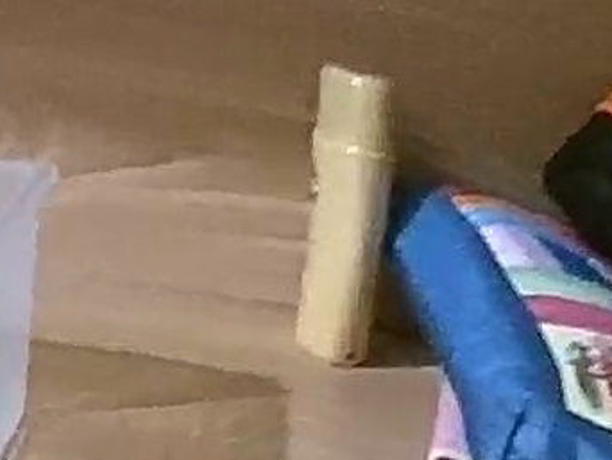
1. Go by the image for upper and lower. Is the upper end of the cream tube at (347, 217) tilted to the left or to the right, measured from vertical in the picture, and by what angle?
Right by 5 degrees.
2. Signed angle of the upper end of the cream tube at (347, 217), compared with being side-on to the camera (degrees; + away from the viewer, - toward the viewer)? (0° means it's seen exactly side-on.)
-15
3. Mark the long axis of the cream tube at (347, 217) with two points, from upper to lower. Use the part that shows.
(357, 68) and (329, 366)
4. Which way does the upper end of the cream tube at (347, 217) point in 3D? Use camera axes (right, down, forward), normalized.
[0.13, -0.95, -0.27]
